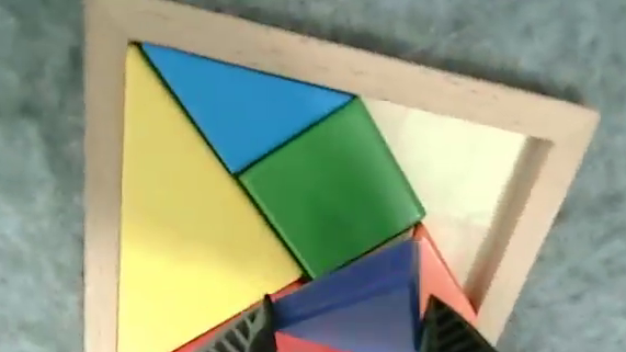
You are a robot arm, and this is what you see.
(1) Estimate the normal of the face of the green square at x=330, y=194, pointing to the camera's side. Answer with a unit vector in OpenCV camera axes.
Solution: x=0.00, y=0.32, z=-0.95
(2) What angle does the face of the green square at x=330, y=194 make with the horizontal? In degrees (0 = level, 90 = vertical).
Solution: 1 deg
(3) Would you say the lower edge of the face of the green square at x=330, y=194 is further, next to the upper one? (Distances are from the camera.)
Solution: yes
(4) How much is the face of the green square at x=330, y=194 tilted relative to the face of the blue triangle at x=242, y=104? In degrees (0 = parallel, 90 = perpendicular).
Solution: 1 deg
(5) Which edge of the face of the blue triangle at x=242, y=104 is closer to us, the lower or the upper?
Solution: upper
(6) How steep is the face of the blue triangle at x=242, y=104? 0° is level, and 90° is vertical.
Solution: 1 deg
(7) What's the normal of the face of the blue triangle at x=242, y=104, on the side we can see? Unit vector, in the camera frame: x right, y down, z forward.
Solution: x=-0.02, y=0.33, z=-0.95
